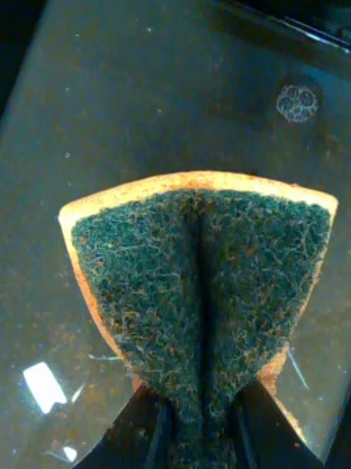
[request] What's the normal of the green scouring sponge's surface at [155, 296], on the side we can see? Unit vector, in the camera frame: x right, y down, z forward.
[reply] x=-0.01, y=-0.34, z=-0.94
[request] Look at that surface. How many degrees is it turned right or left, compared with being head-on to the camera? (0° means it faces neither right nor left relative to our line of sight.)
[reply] left by 4°
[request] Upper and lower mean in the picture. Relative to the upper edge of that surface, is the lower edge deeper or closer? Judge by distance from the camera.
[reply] closer
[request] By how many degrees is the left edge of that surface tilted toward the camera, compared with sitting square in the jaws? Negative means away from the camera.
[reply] 2
